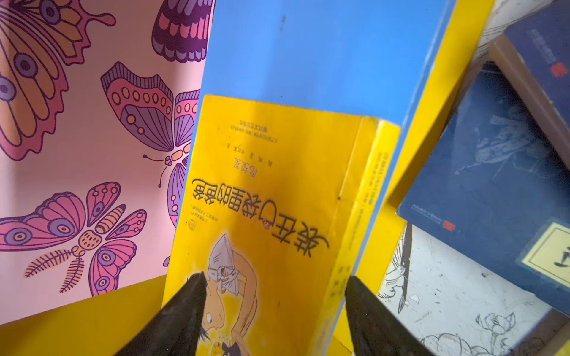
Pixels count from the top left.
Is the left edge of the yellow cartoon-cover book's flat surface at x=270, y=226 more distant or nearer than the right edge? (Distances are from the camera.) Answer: More distant.
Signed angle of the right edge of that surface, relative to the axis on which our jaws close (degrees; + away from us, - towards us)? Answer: -39
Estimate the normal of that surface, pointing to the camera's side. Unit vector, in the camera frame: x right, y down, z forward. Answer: (-0.60, -0.01, -0.80)
